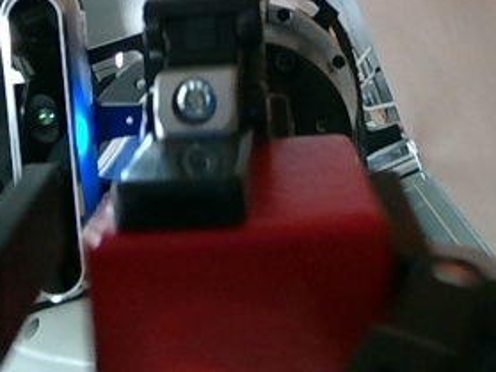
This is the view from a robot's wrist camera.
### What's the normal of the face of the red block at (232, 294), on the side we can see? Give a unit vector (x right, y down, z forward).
x=-0.01, y=0.35, z=-0.94

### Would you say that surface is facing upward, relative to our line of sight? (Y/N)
N

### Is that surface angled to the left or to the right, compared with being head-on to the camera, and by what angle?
Left by 2 degrees

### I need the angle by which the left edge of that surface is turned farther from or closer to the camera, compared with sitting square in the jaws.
0 degrees

